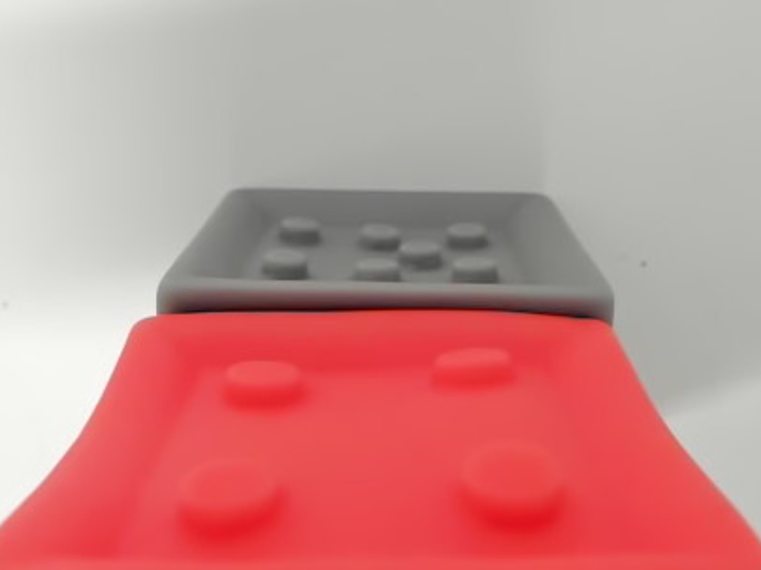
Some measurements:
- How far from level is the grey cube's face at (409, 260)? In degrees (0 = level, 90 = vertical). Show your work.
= Normal (right, down, forward): [-0.02, -0.96, -0.27]
Up: [-0.03, 0.29, -0.96]
Result: 89°
